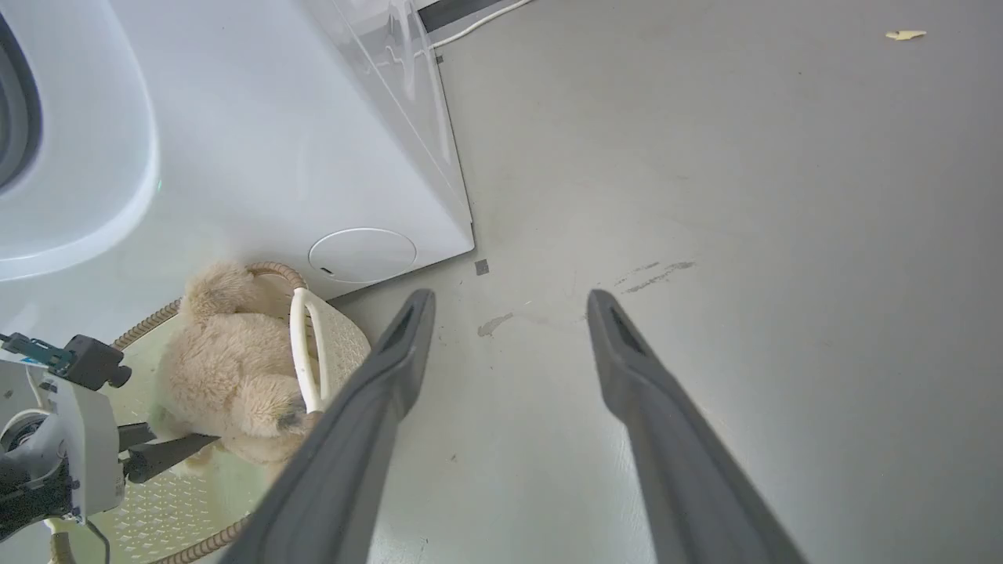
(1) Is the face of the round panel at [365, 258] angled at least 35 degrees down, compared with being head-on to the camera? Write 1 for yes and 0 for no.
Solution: 1
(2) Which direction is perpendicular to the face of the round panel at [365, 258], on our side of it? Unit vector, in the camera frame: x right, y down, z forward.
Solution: (0.23, 0.87, -0.44)
